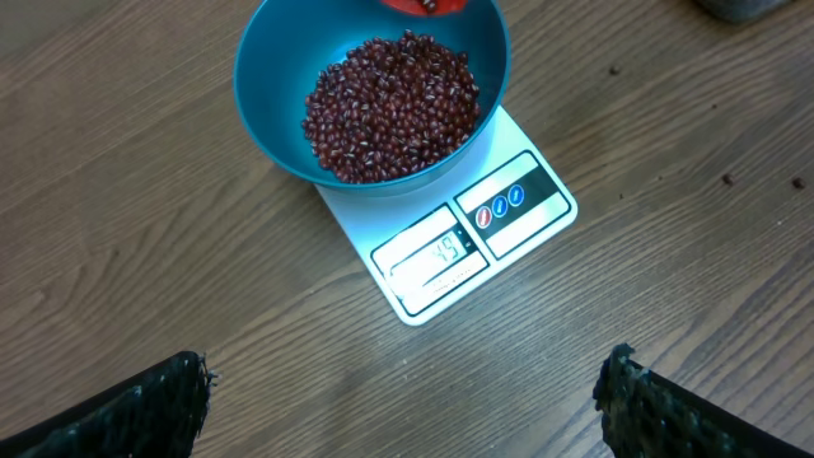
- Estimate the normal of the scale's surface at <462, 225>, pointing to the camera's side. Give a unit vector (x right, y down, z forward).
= x=-0.06, y=-0.18, z=-0.98
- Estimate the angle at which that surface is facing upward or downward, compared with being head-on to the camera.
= up by 11 degrees
